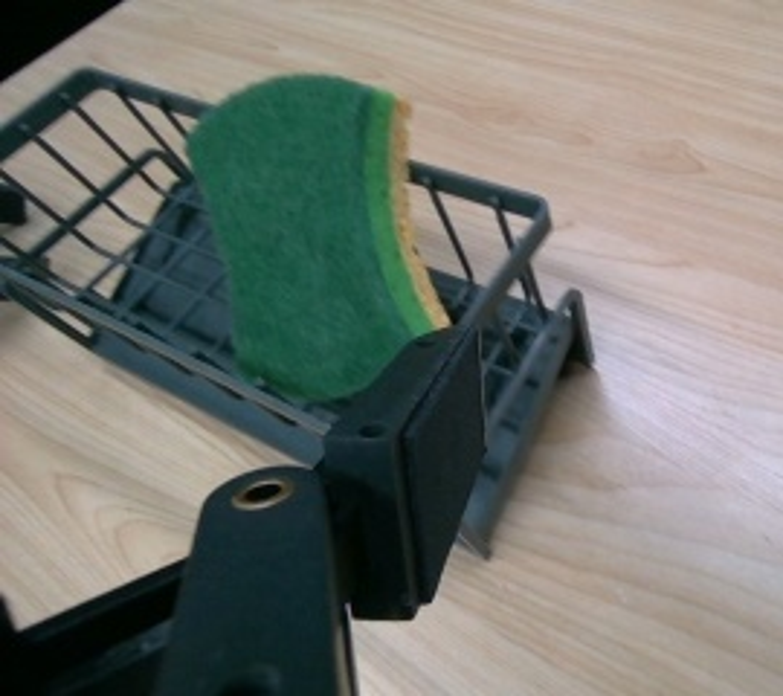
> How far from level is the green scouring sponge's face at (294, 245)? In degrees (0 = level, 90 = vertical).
40°
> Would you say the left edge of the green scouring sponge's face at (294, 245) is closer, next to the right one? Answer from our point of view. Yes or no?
no
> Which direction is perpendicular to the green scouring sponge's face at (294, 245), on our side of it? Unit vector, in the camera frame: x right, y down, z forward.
[-0.62, 0.12, -0.78]
